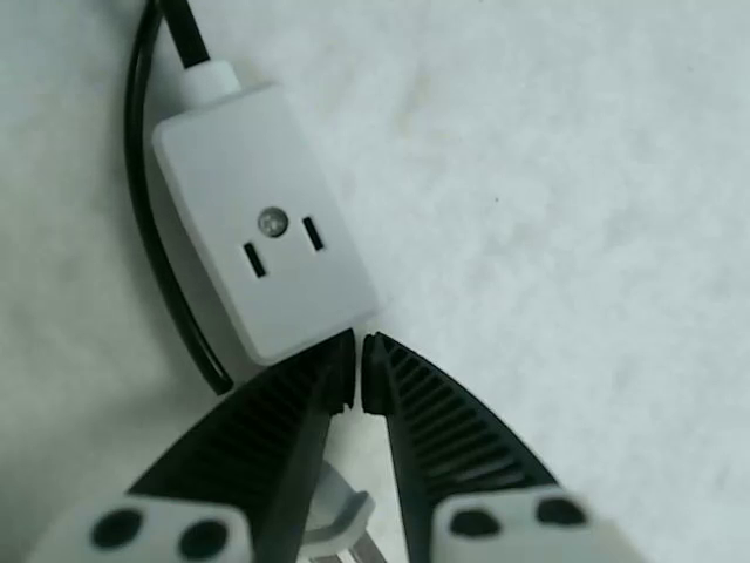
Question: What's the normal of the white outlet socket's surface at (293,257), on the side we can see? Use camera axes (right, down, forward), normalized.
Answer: (0.22, 0.00, -0.98)

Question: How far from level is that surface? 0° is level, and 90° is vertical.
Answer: 3 degrees

